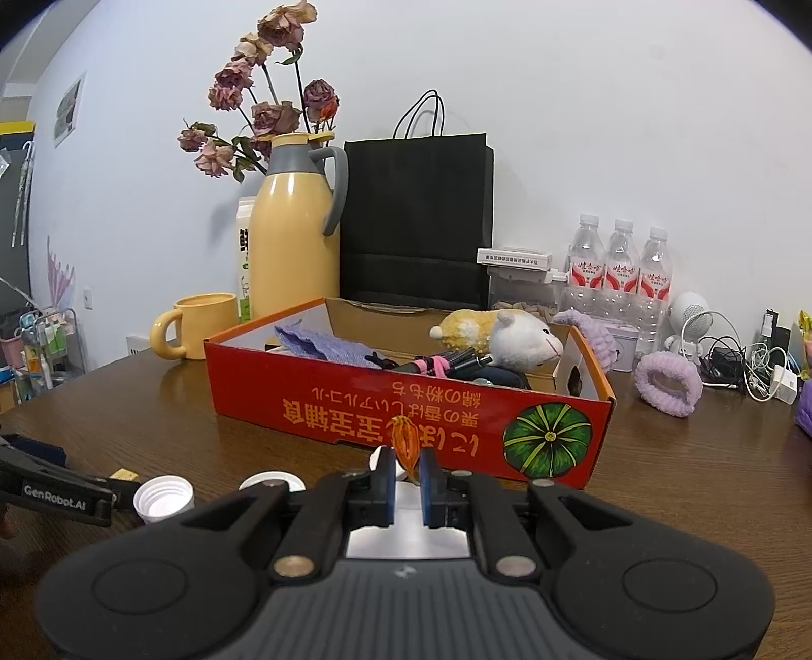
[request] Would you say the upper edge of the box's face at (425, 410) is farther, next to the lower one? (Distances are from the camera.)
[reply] no
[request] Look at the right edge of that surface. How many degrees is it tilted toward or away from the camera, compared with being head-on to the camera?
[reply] 16° toward the camera
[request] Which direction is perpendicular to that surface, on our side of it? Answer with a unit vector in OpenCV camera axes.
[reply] [-0.30, 0.26, -0.92]
